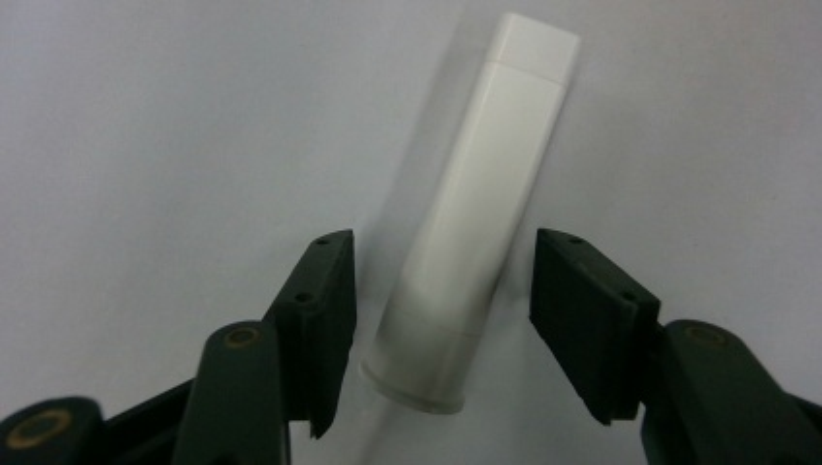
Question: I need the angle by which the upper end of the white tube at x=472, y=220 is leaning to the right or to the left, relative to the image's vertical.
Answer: 20 degrees to the right

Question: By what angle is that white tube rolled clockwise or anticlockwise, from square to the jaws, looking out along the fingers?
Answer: 21 degrees clockwise

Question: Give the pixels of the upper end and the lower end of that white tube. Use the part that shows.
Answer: x=544, y=24 and x=404, y=403

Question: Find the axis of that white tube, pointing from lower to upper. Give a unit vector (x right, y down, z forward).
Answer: (0.35, -0.94, -0.01)

